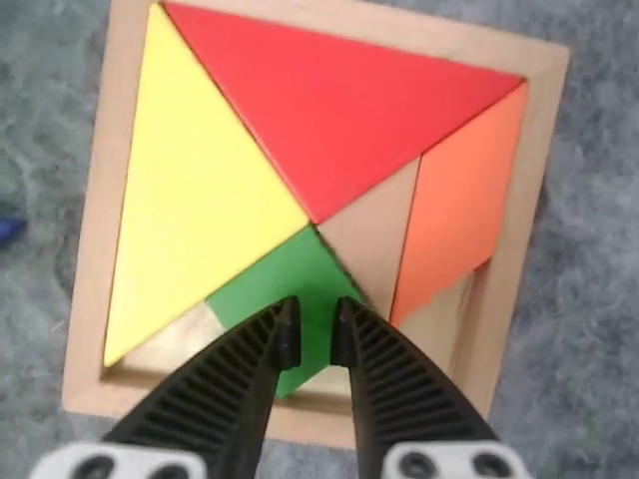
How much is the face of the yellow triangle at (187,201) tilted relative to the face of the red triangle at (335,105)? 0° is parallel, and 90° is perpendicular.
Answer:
0°.
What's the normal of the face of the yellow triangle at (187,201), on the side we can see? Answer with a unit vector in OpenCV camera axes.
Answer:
[0.04, 0.09, -1.00]
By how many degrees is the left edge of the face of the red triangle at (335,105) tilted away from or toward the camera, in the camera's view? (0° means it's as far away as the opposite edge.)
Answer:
Toward by 4°.
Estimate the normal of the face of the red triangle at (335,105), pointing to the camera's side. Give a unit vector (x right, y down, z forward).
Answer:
[0.04, 0.10, -0.99]
